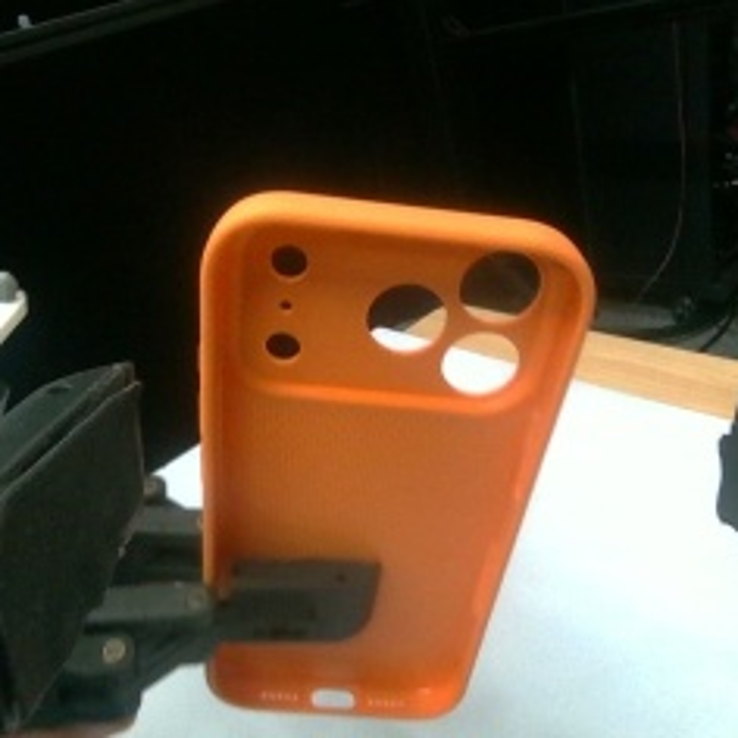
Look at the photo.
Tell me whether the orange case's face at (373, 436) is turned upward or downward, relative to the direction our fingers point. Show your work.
Normal (right, down, forward): (0.00, 0.50, -0.86)
Fingers: (-0.02, -0.31, 0.95)
Result: Downward
